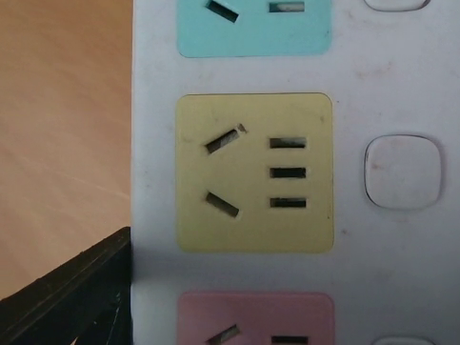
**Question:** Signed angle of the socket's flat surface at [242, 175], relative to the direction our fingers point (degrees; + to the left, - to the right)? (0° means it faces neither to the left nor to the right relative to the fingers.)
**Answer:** 2

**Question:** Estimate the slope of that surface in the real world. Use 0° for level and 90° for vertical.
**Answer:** 3 degrees

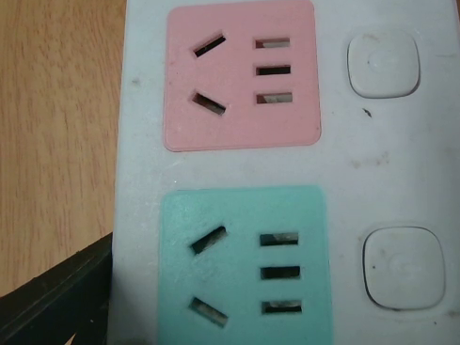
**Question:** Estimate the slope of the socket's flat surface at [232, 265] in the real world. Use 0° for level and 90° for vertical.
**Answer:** 1 degree

